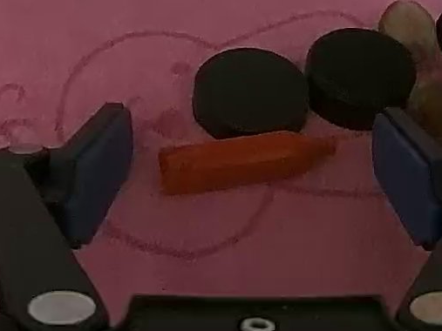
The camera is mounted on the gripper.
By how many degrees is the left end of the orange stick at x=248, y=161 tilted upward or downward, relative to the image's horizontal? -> Down by 9 degrees.
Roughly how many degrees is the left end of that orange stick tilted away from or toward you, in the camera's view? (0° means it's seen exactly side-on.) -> Toward by 9 degrees.
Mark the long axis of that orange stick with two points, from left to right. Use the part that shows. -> x=158, y=174 and x=337, y=145
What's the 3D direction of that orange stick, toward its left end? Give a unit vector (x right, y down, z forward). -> (-0.98, 0.15, -0.11)
